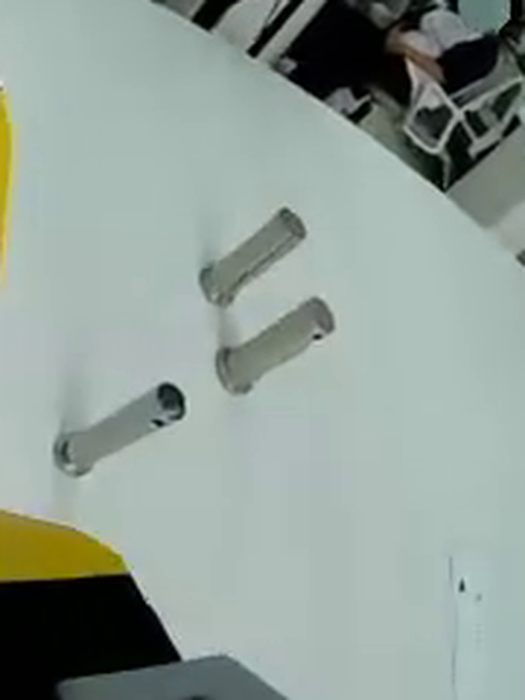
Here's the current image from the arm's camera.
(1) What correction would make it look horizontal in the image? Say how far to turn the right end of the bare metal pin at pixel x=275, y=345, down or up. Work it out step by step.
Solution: Ends: right x=329, y=309; left x=221, y=380
Result: Turn it 33° down
